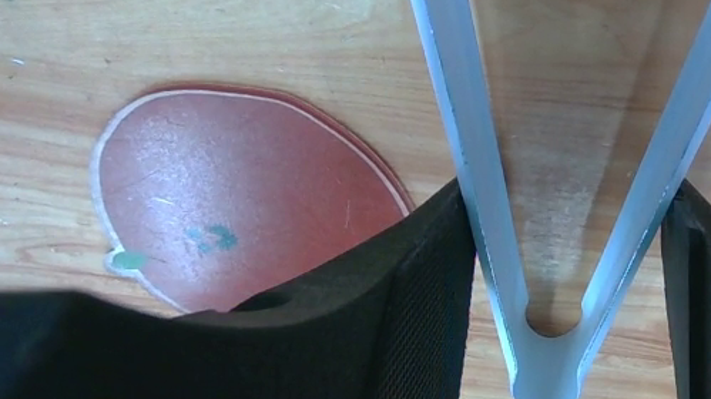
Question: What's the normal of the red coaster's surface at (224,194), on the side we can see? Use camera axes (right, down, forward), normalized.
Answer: x=-0.27, y=0.67, z=-0.69

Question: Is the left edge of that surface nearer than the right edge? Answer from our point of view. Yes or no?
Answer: No.

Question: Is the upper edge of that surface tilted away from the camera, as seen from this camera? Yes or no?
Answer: No.

